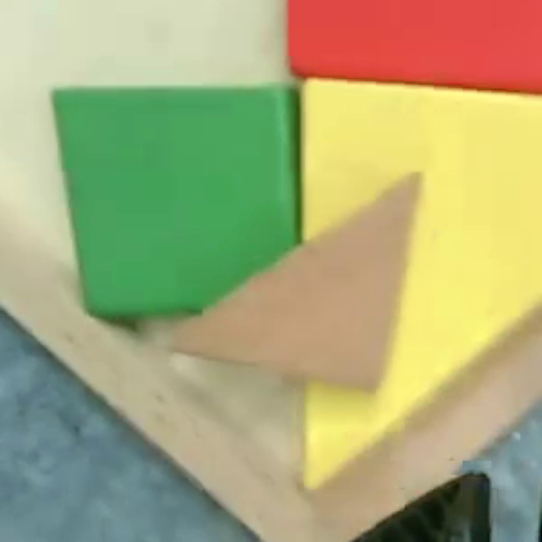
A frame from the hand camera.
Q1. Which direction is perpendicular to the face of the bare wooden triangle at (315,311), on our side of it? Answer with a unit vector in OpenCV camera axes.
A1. [-0.21, 0.14, -0.97]

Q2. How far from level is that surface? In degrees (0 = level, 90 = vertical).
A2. 7°.

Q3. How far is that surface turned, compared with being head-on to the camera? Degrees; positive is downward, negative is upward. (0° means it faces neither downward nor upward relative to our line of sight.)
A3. 11

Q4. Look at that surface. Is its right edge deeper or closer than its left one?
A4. Closer.

